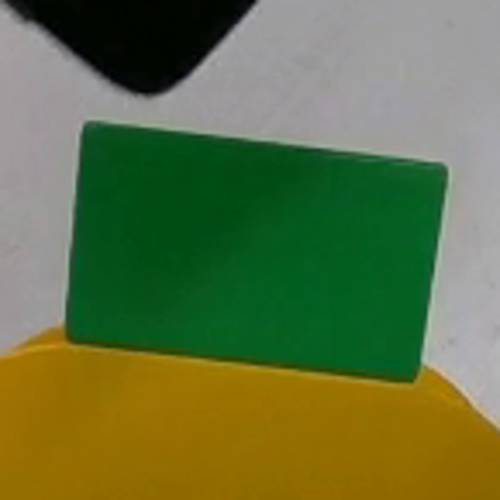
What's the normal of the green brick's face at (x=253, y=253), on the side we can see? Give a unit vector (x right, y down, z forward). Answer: x=-0.02, y=0.03, z=-1.00
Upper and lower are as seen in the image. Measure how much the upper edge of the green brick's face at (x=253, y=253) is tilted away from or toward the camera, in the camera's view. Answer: Toward the camera by 2 deg
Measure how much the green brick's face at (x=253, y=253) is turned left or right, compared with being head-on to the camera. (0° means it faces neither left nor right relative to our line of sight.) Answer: Left by 1 deg
